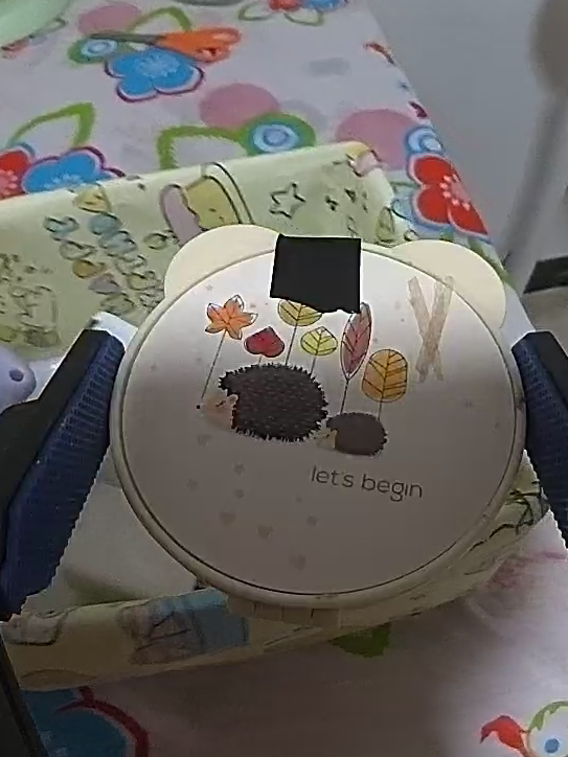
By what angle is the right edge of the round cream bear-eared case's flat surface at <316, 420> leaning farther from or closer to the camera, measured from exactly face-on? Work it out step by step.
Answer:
Normal (right, down, forward): [-0.08, -0.47, -0.88]
Result: closer by 2°
